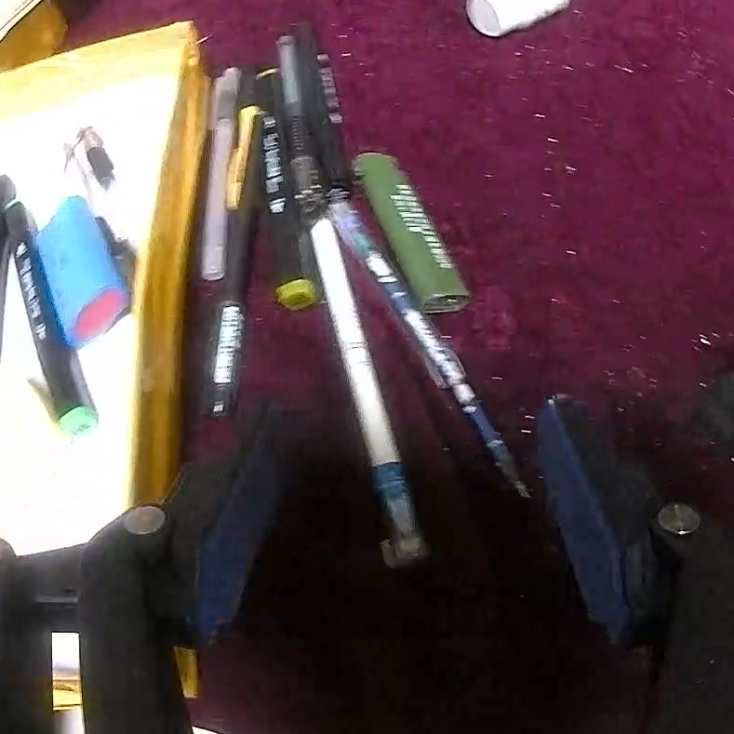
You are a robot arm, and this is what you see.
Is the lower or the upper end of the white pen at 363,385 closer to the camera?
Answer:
The lower end
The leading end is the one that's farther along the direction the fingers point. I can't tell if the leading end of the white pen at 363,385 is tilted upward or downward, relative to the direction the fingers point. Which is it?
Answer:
Upward
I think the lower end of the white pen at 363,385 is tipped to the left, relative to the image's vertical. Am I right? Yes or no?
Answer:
No
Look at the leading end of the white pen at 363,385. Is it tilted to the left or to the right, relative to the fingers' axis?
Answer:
To the left
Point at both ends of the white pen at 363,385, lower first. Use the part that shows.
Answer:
416,562 and 315,205
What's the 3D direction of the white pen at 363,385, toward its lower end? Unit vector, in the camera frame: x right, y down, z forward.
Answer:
[0.25, 0.86, -0.45]
